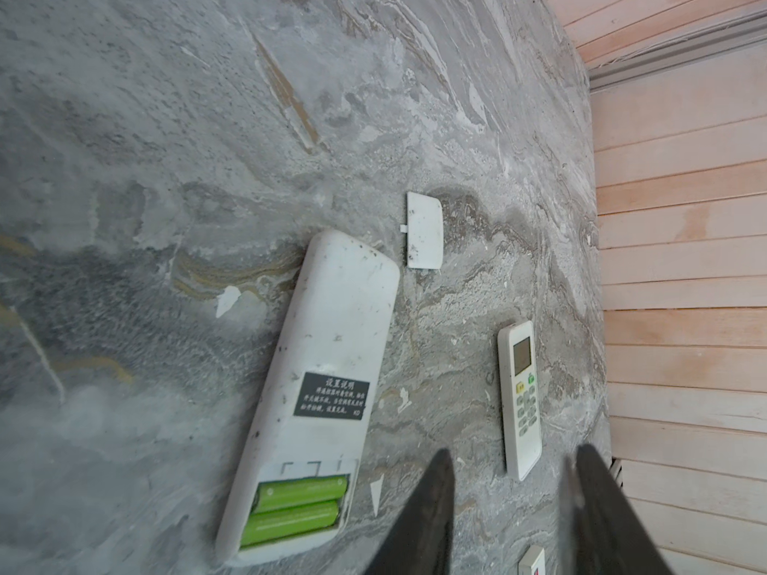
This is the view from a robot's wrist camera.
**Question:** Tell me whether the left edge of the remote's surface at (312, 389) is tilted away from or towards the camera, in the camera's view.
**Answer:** Towards

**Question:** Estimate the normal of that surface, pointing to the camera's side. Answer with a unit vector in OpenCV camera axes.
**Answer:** (0.68, 0.01, -0.74)

